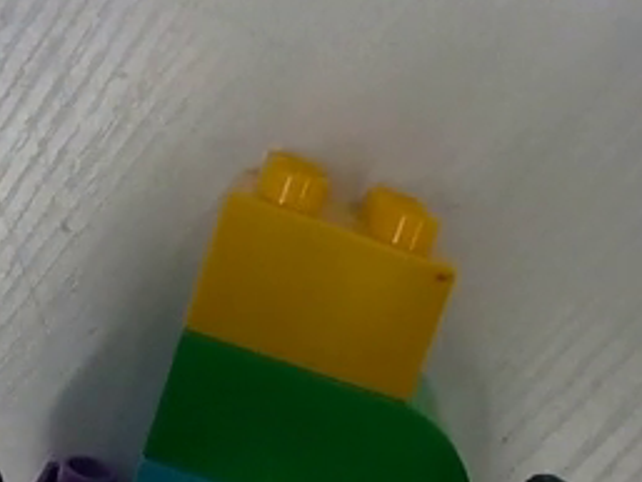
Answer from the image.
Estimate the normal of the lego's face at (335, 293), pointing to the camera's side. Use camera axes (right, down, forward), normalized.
(0.01, 0.15, -0.99)
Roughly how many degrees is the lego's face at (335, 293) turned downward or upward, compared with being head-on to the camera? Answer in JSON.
{"direction": "down", "degrees": 11}
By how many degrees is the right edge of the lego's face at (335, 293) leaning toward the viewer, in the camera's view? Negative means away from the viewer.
-2
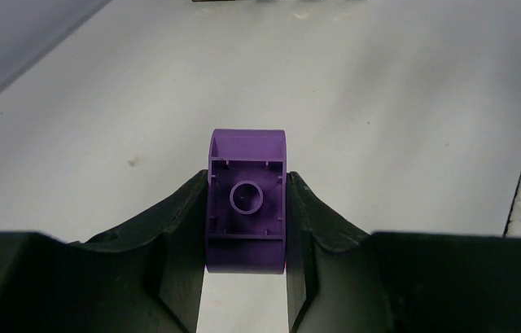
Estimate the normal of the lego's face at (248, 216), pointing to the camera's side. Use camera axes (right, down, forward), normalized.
(-0.01, -0.18, -0.98)
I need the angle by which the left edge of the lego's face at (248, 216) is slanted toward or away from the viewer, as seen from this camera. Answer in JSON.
{"direction": "away", "degrees": 3}
